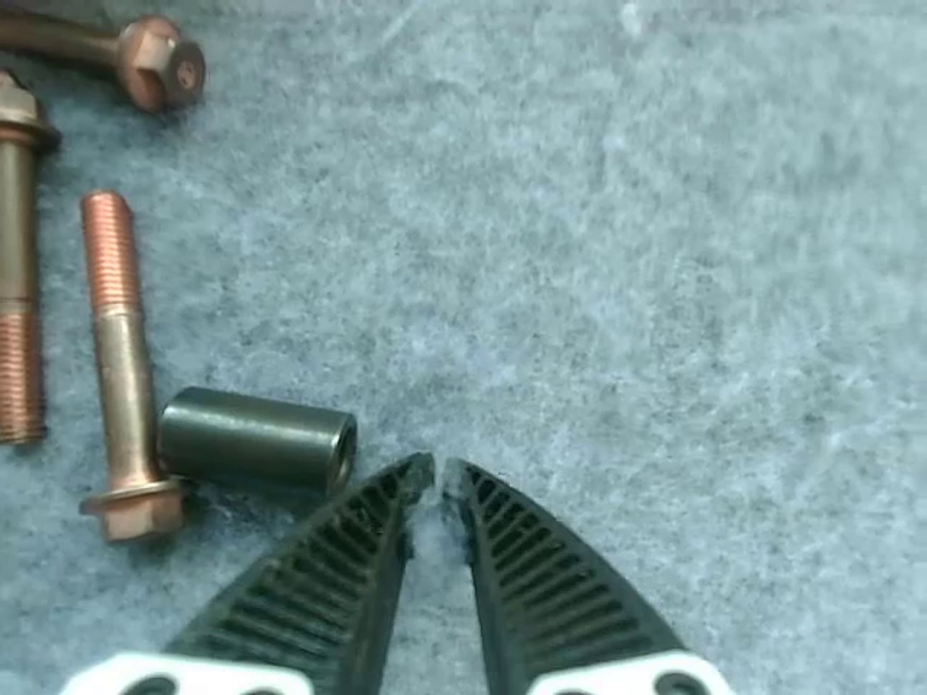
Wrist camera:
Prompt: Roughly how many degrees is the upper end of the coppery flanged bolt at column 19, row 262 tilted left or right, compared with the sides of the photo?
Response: 0 degrees

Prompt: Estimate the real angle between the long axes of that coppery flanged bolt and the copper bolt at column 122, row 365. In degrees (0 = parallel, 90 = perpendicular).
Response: 15 degrees

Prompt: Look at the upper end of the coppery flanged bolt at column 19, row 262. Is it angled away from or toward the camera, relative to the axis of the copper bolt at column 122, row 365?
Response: toward the camera

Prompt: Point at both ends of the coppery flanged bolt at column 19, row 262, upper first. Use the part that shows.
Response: column 22, row 73 and column 19, row 443

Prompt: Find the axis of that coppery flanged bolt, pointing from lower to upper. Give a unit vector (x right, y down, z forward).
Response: [-0.04, -1.00, 0.06]

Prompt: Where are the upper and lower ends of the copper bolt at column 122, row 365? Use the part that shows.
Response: column 102, row 191 and column 142, row 537

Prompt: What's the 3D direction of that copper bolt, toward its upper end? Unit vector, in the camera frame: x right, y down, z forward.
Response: [-0.23, -0.95, 0.23]

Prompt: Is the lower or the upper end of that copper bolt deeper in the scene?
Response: the upper end

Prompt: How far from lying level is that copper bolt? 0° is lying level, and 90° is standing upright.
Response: 5 degrees

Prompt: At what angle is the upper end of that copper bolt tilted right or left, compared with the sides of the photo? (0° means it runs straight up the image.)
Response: left by 7 degrees

